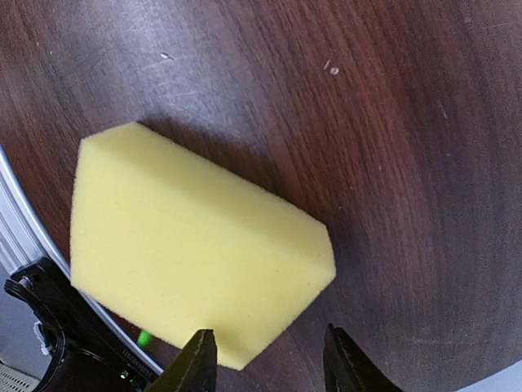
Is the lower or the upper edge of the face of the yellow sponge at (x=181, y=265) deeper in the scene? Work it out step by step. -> Normal (right, down, forward): (-0.06, 0.38, -0.92)
Result: The lower edge
